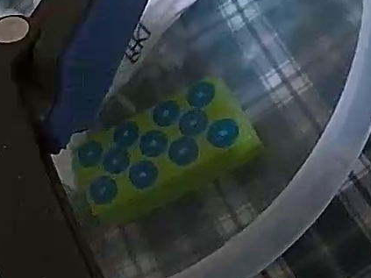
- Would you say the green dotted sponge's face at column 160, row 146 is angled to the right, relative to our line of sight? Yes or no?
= No
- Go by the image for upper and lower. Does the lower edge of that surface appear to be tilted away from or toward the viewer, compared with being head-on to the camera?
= Toward
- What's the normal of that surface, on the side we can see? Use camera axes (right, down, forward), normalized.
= (-0.45, -0.34, -0.83)
